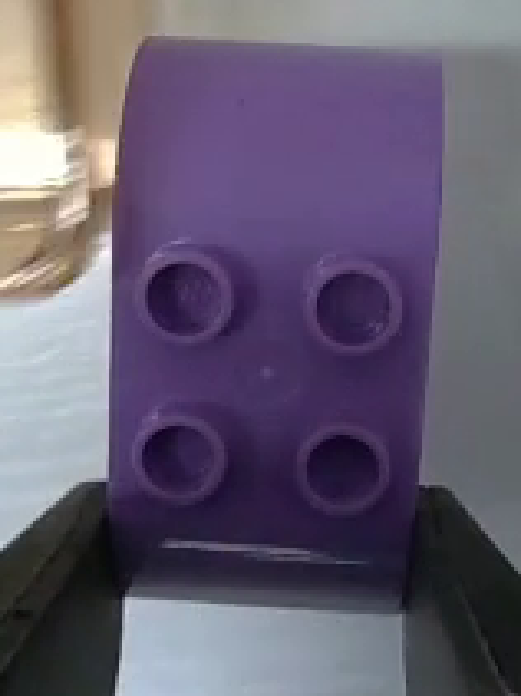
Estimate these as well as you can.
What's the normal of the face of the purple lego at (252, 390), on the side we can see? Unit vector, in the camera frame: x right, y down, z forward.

(-0.07, 0.19, -0.98)

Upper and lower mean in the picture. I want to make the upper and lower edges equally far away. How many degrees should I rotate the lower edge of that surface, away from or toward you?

Turn it 13° toward me.

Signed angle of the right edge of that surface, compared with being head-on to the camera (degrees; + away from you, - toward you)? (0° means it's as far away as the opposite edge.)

-5

